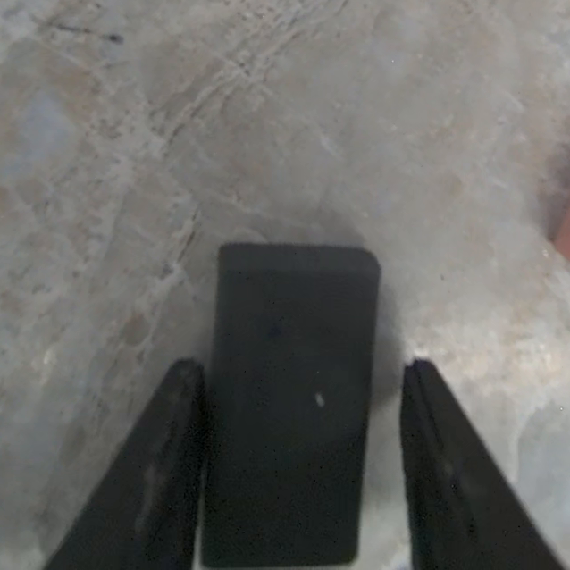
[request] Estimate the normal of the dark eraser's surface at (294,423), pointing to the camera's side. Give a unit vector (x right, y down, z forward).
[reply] x=0.05, y=0.35, z=-0.93
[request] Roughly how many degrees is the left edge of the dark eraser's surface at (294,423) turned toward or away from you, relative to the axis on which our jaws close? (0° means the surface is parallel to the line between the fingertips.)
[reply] 5 degrees toward.
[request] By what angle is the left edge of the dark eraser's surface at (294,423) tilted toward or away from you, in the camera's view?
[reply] 5 degrees toward.
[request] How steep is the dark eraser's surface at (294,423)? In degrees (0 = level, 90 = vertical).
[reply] 4 degrees.
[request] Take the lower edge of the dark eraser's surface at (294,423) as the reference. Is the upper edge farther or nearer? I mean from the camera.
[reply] Nearer.
